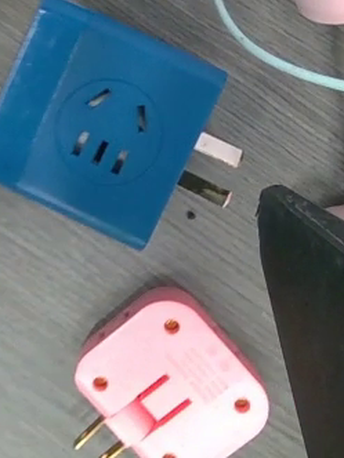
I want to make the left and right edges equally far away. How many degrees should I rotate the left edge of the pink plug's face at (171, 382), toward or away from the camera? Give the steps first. Normal (right, down, forward): (0.01, 0.26, -0.96)
Result: 0°
